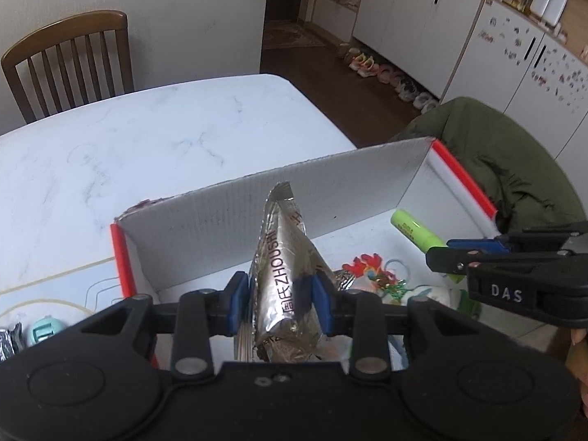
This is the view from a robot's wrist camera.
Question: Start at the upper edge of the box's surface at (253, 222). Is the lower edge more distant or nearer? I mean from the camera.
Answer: More distant

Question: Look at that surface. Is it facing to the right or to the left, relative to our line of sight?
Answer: Right

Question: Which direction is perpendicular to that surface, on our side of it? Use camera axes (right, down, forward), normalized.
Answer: x=0.45, y=0.73, z=-0.51

